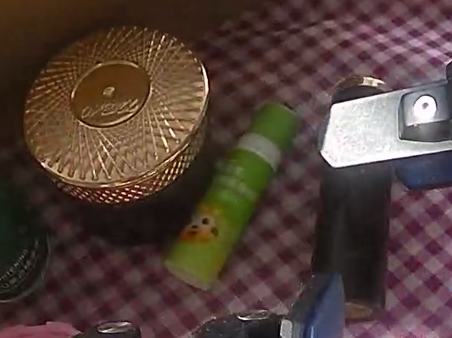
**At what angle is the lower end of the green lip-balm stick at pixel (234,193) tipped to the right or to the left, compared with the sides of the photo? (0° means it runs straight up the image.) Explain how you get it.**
Ends: lower (185,282); upper (285,105)
Result: 29° to the left

